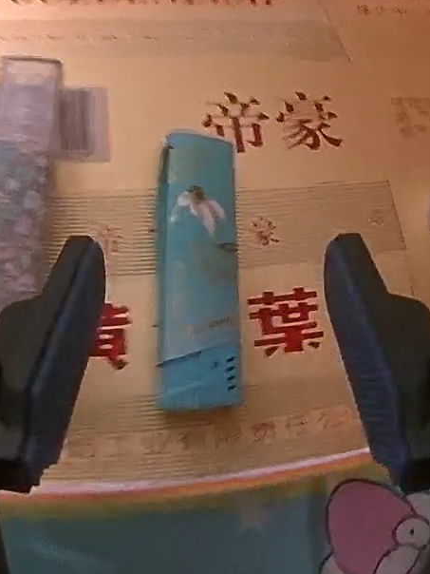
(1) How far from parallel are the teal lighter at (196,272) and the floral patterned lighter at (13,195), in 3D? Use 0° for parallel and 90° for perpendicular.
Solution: 2°
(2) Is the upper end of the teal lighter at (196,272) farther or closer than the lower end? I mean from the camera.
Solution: farther
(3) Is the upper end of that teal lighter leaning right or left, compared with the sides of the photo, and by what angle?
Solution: 2° left
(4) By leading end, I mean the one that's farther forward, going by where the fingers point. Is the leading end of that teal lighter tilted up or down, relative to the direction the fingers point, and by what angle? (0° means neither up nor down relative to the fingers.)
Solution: 39° up
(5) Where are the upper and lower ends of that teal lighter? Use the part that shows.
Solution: (193,131) and (201,411)
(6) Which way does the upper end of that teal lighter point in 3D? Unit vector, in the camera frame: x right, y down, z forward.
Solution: (-0.04, -0.96, 0.29)
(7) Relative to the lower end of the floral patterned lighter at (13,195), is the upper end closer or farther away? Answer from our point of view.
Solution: farther away
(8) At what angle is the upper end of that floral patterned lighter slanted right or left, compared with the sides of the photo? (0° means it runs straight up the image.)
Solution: 6° right
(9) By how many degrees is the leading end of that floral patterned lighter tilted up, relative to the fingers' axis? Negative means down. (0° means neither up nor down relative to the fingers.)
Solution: 41
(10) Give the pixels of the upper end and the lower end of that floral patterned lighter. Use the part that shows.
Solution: (32,56) and (2,334)
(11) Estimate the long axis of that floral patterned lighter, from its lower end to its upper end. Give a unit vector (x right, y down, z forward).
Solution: (-0.06, -0.96, 0.26)
